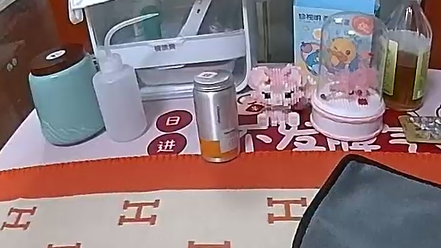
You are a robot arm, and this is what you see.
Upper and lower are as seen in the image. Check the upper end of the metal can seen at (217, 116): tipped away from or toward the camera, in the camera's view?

Toward.

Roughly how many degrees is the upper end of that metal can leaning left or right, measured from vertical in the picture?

Left by 5 degrees.

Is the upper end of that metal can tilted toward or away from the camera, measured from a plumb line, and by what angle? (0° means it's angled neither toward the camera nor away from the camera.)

Away by 8 degrees.

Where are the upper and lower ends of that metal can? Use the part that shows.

(213, 70) and (221, 162)

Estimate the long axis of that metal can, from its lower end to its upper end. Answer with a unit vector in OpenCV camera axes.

[-0.08, -0.92, -0.39]

